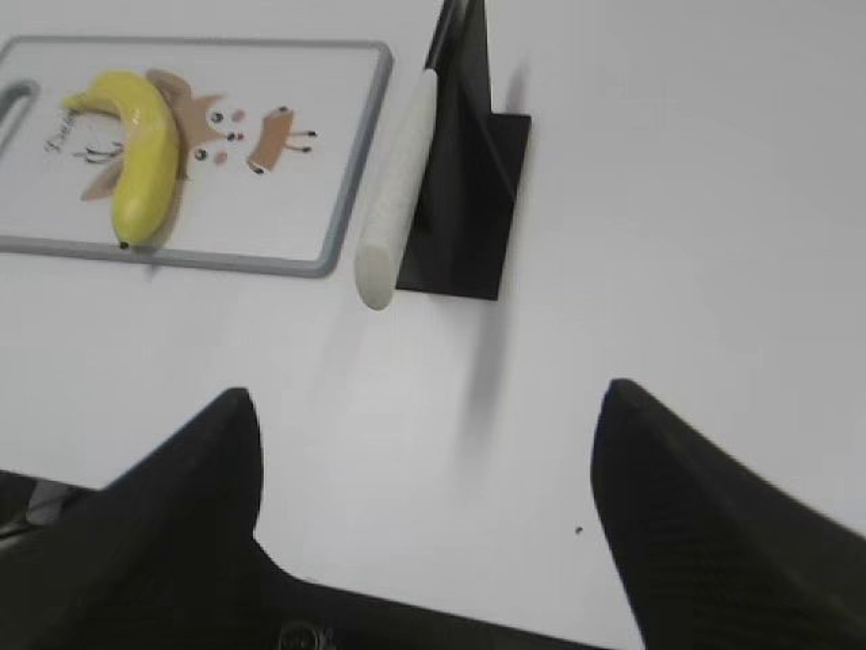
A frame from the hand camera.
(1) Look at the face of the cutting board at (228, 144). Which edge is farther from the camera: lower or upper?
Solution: upper
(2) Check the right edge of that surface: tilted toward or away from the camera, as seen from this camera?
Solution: toward
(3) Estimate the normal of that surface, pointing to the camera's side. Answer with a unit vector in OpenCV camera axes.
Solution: [-0.13, -0.43, -0.89]
